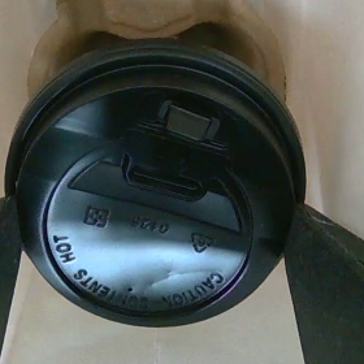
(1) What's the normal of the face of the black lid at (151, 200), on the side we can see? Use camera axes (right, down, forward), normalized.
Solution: (0.06, 0.35, -0.94)
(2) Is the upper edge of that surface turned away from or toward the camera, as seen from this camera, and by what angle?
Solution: toward the camera by 22°
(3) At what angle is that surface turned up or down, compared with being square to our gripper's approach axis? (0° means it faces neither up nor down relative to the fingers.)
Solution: up by 33°
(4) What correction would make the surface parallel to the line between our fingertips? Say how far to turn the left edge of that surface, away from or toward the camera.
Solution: turn it away from the camera by 1°
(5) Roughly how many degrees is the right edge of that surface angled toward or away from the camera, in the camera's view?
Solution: 0°
